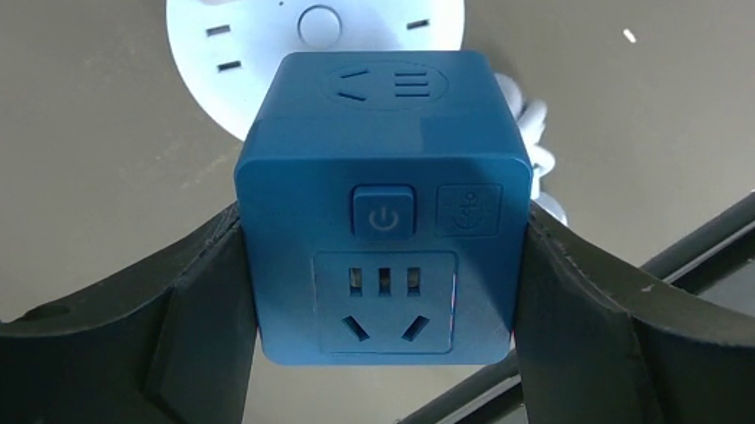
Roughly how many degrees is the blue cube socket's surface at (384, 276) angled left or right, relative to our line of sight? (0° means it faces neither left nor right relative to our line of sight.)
Left by 1°.

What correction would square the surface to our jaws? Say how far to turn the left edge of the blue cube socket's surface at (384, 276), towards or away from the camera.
0°.

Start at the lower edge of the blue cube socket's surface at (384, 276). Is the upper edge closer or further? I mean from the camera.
Closer.

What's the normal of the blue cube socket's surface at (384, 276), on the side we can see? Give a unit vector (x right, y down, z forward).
[-0.02, 0.52, -0.85]

